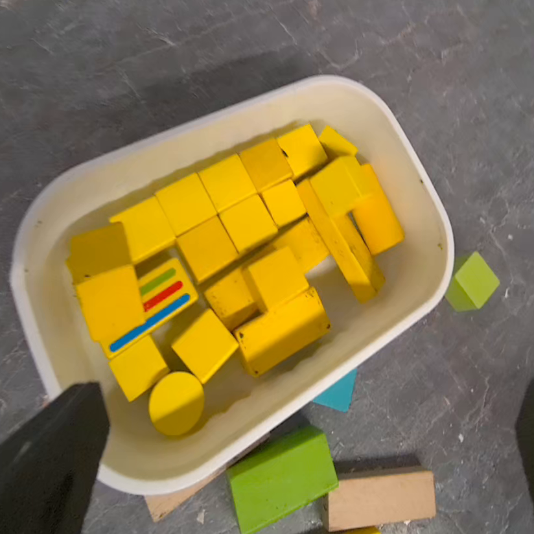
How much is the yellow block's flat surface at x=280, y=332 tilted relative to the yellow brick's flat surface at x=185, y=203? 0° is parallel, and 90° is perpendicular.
3 deg
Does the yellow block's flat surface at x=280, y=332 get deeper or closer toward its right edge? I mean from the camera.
deeper
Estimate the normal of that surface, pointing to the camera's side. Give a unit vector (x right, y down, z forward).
x=0.20, y=-0.15, z=-0.97
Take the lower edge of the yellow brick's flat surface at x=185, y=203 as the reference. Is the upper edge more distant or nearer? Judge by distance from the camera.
more distant
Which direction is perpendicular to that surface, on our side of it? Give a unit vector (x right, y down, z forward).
x=0.22, y=-0.10, z=-0.97
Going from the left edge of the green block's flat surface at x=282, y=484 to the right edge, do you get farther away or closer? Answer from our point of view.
farther away
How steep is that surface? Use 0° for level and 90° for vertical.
4 deg
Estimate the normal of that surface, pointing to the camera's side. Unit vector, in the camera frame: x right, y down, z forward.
x=0.17, y=-0.19, z=-0.97
